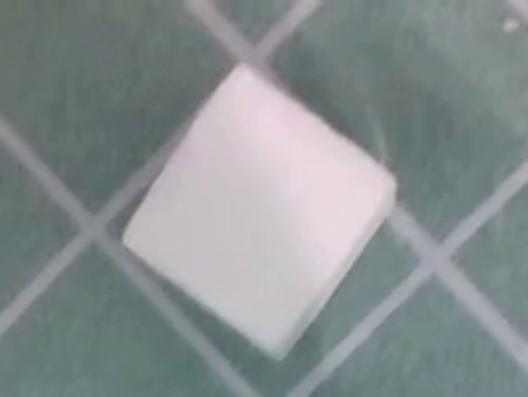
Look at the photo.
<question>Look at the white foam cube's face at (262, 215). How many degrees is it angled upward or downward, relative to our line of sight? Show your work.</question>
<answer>Normal (right, down, forward): (-0.05, -0.08, -1.00)
Result: 4° up</answer>
